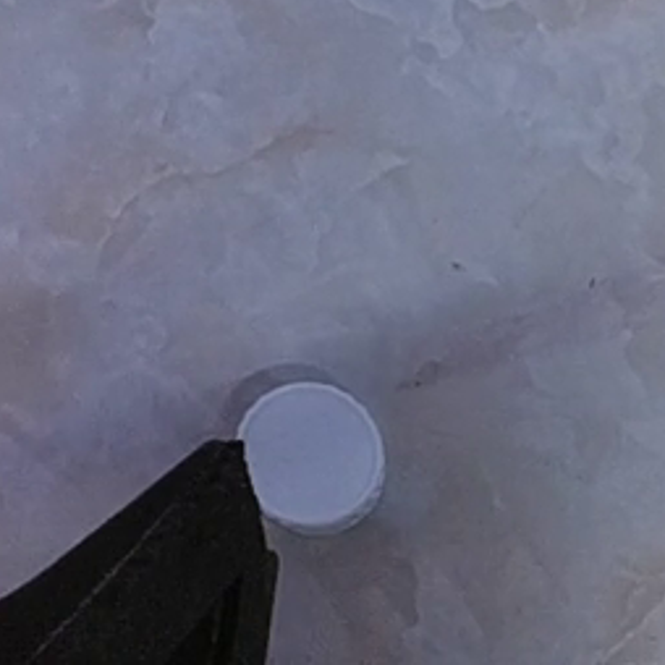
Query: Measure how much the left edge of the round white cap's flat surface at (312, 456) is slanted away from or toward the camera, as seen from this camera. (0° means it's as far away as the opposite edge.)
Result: Away by 4 degrees.
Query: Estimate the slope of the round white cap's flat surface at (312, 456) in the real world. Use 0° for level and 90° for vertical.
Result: 1 degree.
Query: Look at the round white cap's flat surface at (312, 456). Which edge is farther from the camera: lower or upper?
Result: Upper.
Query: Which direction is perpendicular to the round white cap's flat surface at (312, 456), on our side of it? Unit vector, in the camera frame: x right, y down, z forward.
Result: x=-0.04, y=-0.28, z=-0.96
